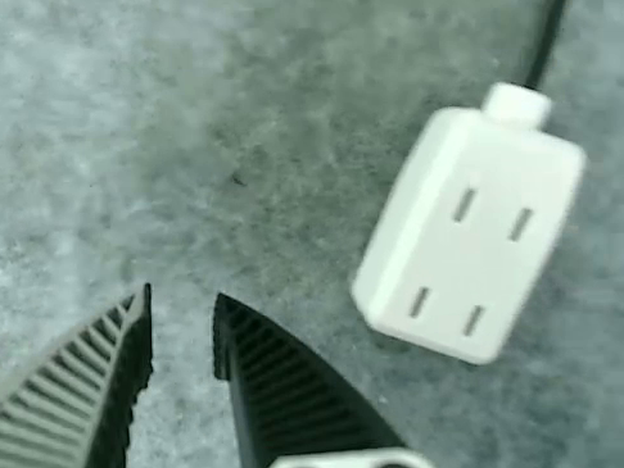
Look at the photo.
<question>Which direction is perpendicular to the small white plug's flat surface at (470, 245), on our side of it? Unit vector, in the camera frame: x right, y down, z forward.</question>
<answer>(0.14, 0.22, -0.97)</answer>
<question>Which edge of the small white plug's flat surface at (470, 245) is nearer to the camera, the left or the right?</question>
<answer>left</answer>
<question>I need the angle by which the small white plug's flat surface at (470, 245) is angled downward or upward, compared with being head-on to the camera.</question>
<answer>down by 15°</answer>
